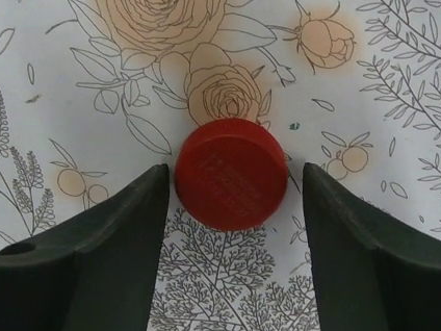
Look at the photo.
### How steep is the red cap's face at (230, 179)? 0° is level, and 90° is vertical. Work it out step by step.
Normal (right, down, forward): (-0.06, 0.44, -0.90)
Up: (-0.05, 0.41, -0.91)
Result: 2 degrees

